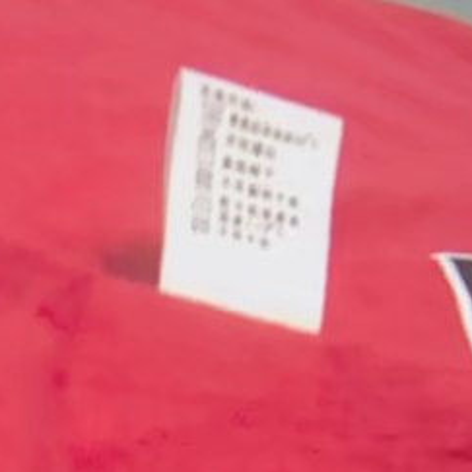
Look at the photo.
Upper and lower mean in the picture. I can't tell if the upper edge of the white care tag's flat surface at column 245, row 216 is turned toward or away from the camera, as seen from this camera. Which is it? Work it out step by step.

Normal (right, down, forward): x=0.48, y=-0.11, z=-0.87
Result: away

